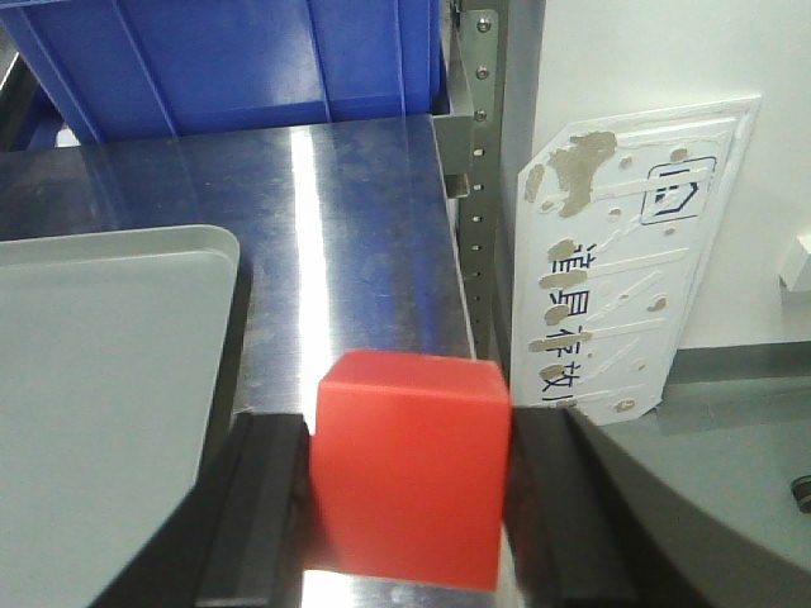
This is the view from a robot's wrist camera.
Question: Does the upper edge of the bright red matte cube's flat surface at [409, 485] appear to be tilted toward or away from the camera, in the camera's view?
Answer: toward

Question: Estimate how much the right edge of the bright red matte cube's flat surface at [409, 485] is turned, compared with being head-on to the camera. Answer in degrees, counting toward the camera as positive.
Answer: 4

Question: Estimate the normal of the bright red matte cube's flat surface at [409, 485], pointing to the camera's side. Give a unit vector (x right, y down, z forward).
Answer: (-0.06, 0.14, -0.99)

